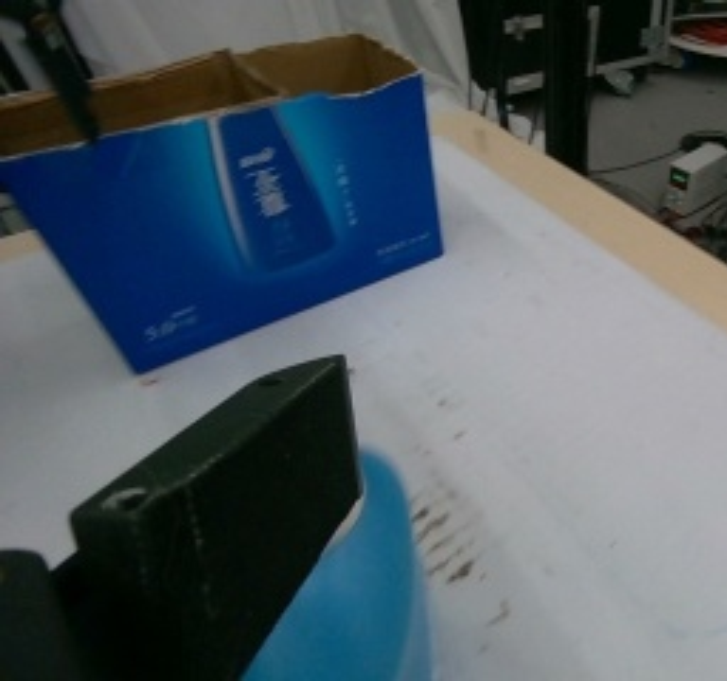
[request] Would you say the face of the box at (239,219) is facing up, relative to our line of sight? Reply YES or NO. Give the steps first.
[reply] Normal (right, down, forward): x=0.40, y=0.56, z=-0.72
Result: NO
